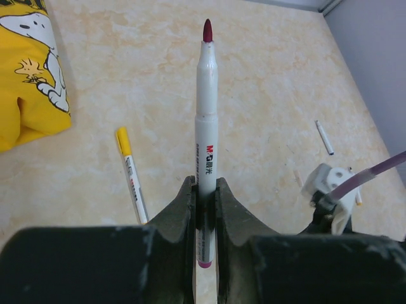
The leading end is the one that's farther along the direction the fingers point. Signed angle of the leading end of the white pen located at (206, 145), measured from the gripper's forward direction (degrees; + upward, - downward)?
70
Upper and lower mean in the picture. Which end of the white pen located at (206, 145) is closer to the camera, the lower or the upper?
Upper
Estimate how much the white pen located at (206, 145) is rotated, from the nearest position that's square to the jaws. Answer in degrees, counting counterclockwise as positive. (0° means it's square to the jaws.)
-1
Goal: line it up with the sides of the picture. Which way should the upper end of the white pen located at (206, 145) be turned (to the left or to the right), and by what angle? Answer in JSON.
{"turn": "none", "degrees": 0}
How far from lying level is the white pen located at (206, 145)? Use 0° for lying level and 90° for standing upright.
43°
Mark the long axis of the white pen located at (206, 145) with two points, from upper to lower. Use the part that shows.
(206, 19) and (206, 267)
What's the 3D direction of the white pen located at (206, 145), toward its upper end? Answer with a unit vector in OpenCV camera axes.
[-0.01, -0.87, -0.50]
